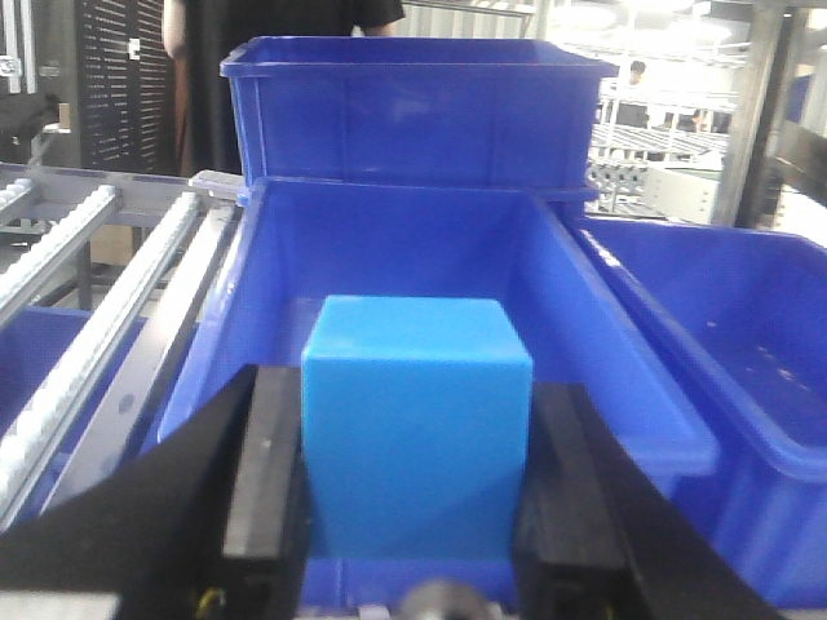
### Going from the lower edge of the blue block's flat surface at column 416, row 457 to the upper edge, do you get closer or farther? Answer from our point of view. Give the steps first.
Normal (right, down, forward): [0.02, 0.41, -0.91]
Result: Closer

